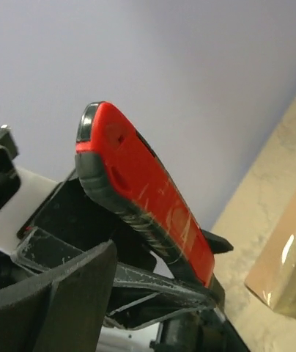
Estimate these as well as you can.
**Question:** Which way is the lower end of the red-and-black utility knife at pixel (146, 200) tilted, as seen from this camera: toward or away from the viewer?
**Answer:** away

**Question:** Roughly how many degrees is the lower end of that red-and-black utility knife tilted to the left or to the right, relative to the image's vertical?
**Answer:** right by 38°

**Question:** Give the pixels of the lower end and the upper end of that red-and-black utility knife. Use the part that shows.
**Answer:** (212, 283) and (77, 111)

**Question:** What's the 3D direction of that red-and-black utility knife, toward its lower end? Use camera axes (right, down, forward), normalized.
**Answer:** x=0.48, y=0.67, z=0.56

